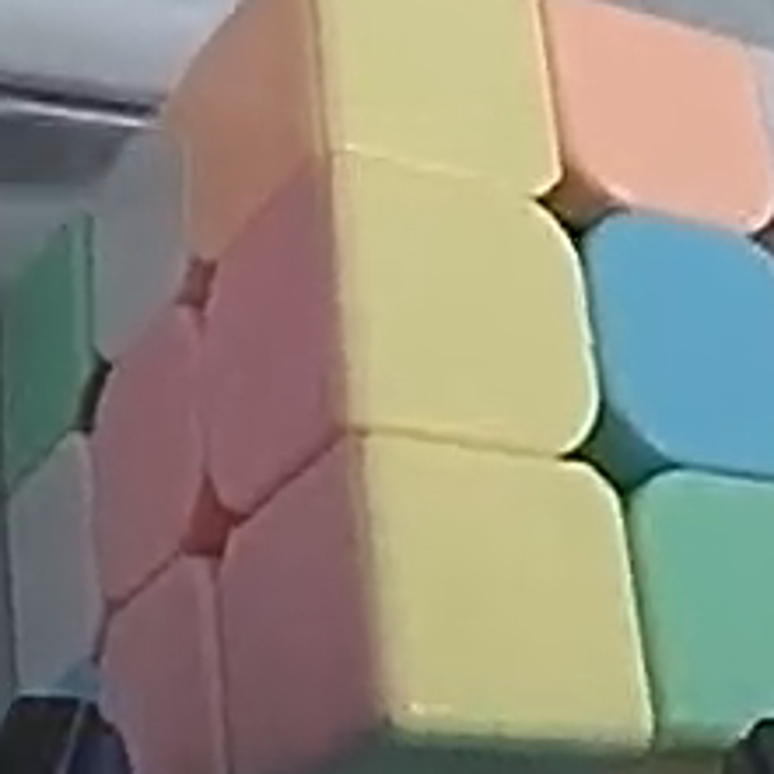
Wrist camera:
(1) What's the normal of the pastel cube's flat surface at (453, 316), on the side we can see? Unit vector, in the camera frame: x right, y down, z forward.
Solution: [0.44, -0.40, -0.80]
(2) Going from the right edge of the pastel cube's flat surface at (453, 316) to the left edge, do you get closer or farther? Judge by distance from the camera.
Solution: closer
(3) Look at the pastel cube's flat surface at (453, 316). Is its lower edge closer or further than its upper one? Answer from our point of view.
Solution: closer
